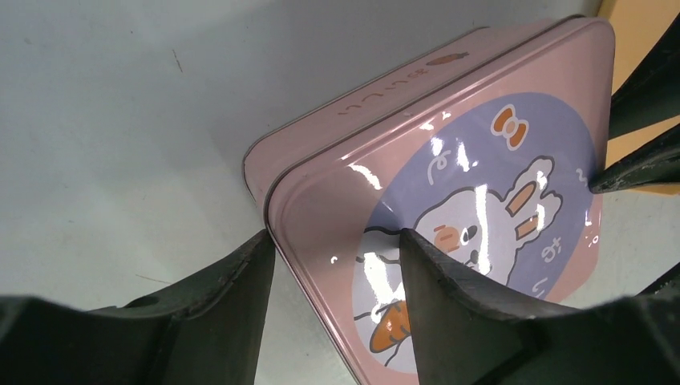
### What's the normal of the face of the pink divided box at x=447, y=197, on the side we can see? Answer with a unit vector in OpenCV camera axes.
x=0.40, y=0.34, z=-0.85

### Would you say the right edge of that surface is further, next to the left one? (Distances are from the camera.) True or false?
True.

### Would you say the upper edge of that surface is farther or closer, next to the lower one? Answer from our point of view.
Closer.

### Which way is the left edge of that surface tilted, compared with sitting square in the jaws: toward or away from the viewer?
Toward.

